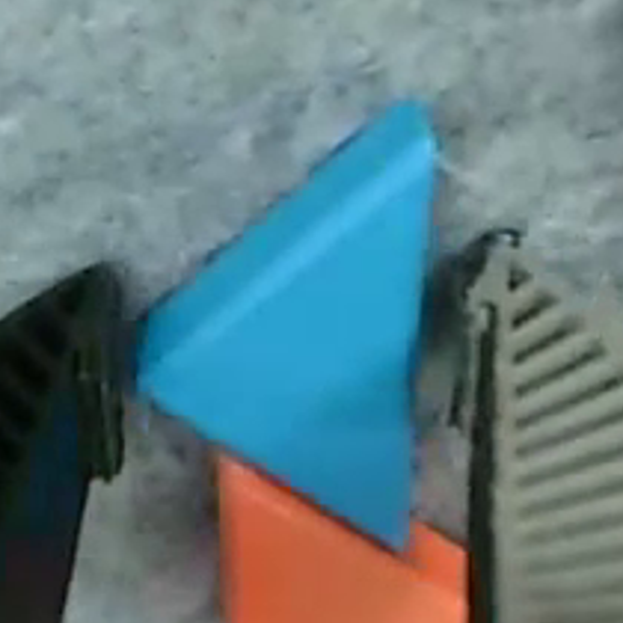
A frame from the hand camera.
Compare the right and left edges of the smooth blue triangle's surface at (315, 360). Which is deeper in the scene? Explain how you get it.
Normal (right, down, forward): [0.12, 0.64, -0.76]
Result: Right.
